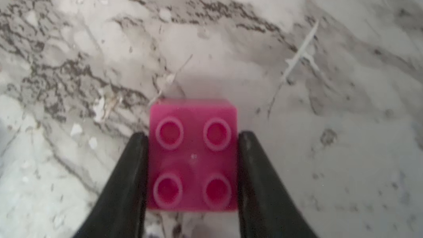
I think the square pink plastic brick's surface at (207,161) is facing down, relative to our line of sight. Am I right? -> Yes.
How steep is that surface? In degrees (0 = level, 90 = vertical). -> 3 degrees.
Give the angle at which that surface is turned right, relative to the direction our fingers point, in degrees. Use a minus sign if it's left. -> 5
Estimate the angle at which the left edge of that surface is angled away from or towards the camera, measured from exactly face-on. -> 8 degrees towards the camera.
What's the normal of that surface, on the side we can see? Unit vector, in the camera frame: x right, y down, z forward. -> (0.15, 0.15, -0.98)
